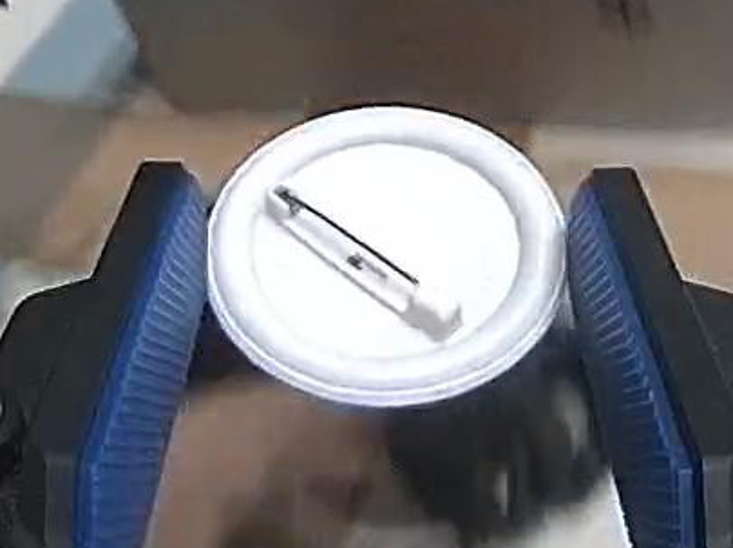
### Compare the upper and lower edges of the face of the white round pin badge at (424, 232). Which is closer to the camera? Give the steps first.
Normal (right, down, forward): [-0.01, -0.38, -0.93]
Result: the lower edge

